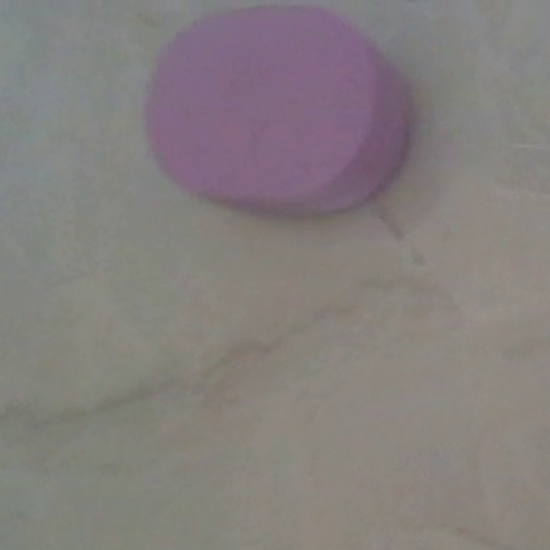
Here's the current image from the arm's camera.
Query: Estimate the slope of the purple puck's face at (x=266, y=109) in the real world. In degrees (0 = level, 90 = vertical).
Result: 2 degrees
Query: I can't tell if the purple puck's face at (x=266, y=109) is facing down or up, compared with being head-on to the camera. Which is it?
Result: up
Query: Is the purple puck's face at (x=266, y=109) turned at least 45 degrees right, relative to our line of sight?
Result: no
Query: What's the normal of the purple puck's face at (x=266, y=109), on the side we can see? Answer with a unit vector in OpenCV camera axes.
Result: (-0.52, -0.10, -0.85)
